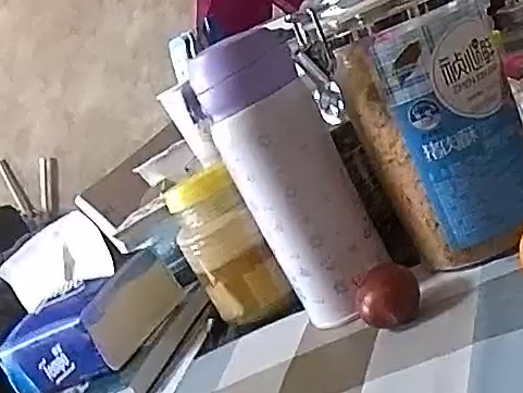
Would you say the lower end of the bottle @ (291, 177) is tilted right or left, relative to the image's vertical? Right
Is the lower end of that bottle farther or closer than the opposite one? Farther
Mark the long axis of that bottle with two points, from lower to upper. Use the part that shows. (356, 318) and (232, 35)
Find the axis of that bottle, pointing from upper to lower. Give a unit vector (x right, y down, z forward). [0.44, 0.88, 0.16]
